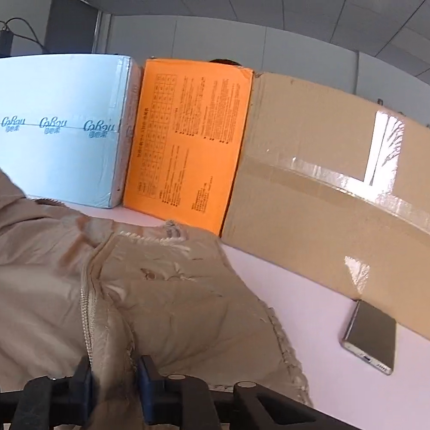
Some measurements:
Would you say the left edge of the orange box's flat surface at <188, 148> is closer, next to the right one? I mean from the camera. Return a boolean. False
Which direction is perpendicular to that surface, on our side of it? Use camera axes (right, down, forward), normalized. (-0.36, 0.10, -0.93)
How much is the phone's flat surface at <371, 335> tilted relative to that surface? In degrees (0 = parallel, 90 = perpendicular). 88°.
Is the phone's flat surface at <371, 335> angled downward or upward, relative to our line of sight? Up.
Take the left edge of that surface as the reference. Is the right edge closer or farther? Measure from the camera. Farther.
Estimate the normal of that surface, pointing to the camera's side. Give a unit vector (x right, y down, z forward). (0.23, -0.94, -0.23)
